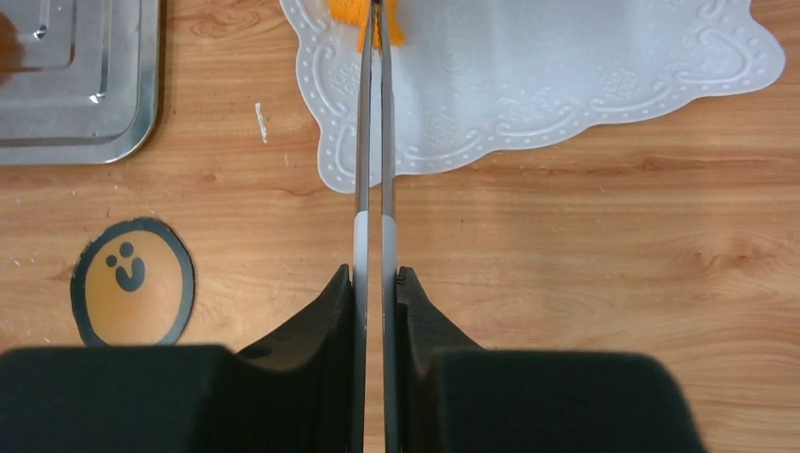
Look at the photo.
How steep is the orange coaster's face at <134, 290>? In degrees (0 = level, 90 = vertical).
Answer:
1°
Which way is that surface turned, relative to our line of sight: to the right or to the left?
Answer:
left
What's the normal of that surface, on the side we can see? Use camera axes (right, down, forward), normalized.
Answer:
(-0.08, -0.06, -0.99)
